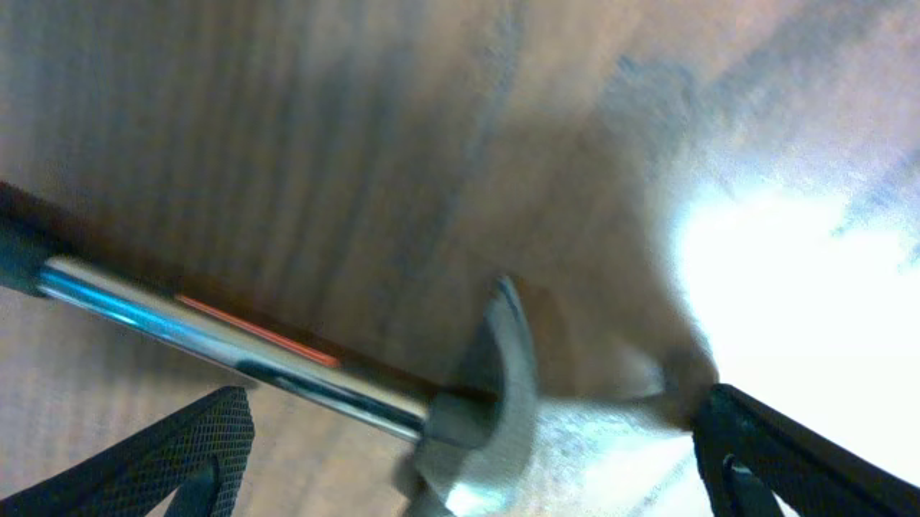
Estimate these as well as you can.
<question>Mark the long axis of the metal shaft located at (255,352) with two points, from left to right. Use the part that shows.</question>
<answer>(42,267) and (426,419)</answer>
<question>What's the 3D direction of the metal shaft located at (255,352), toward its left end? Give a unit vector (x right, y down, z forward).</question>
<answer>x=-0.93, y=-0.38, z=-0.05</answer>
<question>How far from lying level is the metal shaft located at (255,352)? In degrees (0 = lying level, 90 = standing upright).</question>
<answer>1°</answer>
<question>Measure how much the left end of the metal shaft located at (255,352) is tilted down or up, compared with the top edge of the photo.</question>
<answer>22° up</answer>
